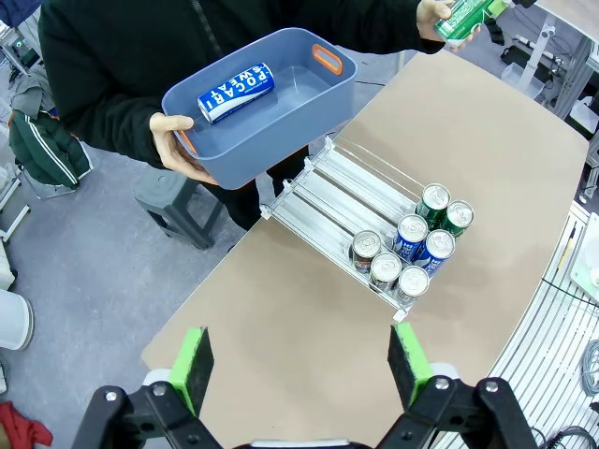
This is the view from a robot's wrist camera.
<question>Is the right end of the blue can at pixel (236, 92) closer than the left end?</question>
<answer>No.</answer>
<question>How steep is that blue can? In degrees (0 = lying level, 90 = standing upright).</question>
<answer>0 degrees.</answer>
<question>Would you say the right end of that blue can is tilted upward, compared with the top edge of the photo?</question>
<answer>Yes.</answer>
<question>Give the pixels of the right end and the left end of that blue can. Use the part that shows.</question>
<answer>(270, 71) and (202, 113)</answer>
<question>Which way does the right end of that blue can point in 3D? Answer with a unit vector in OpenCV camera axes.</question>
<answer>(0.81, -0.57, 0.10)</answer>
